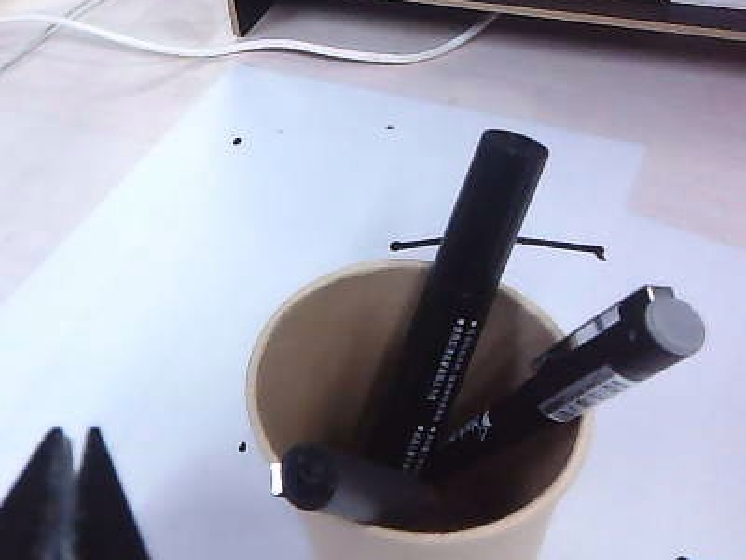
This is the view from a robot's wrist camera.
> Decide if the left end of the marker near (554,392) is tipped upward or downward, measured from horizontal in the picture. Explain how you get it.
Ends: left (426,472); right (690,307)
Result: Downward
